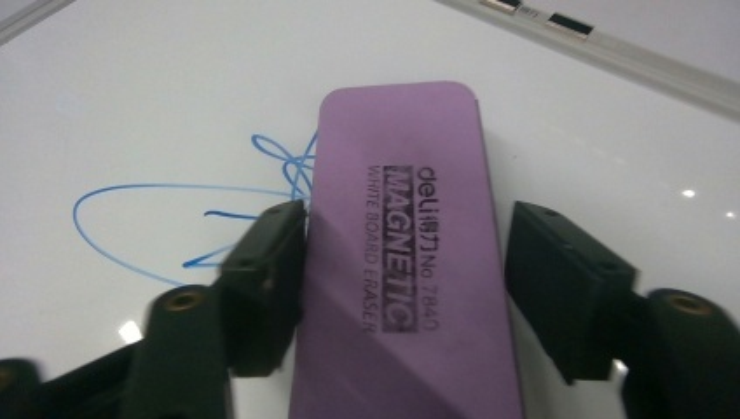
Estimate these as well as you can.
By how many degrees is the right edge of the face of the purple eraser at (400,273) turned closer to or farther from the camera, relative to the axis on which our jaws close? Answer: closer by 7°
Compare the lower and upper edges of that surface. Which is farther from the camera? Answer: upper
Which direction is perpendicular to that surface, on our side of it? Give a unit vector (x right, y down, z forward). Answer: [-0.11, -0.40, -0.91]
